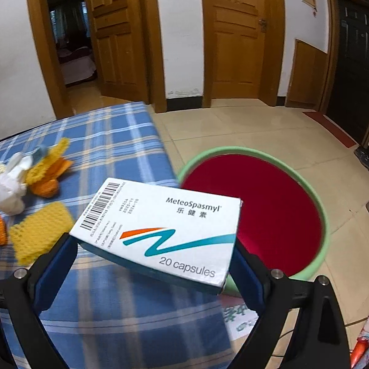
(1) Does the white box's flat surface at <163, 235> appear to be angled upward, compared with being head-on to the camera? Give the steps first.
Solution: Normal (right, down, forward): [-0.07, -0.66, -0.75]
Result: yes
